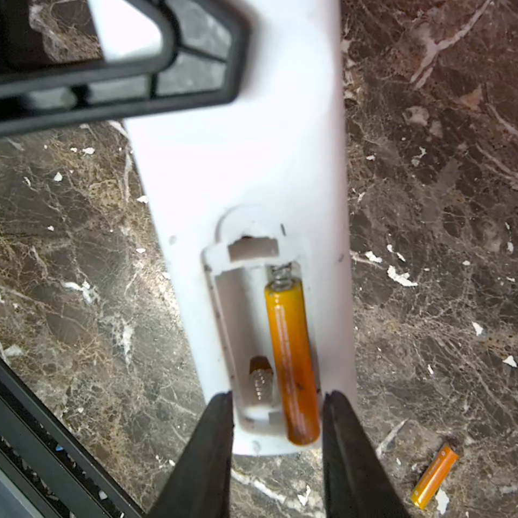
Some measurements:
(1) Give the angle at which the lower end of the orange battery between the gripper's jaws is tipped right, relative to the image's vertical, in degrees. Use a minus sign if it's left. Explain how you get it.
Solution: Ends: lower (307, 444); upper (280, 271)
Result: 9
